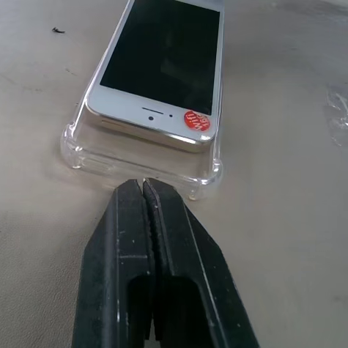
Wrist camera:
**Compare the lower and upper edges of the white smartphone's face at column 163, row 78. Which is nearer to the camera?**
the lower edge

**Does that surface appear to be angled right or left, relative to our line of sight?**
right

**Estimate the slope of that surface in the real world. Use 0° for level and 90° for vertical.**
6°

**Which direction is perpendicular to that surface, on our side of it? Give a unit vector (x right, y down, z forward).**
x=0.27, y=-0.51, z=-0.82

